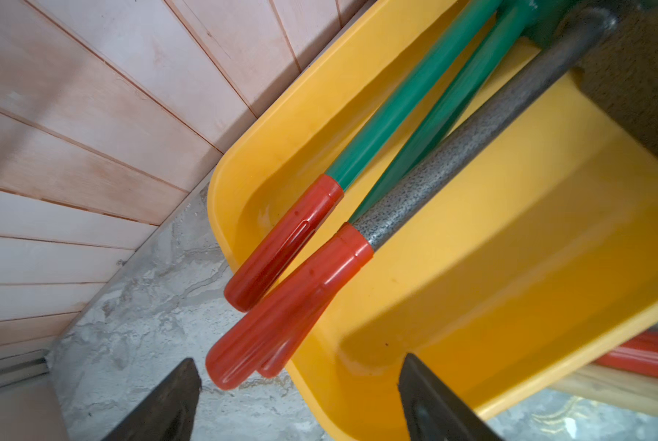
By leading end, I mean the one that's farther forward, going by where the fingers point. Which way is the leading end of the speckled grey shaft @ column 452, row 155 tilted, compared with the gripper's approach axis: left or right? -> Right
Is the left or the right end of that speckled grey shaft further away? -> Right
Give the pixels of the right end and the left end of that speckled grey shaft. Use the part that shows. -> column 608, row 11 and column 364, row 237
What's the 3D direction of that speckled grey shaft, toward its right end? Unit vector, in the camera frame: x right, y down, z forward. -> x=0.74, y=-0.63, z=0.21
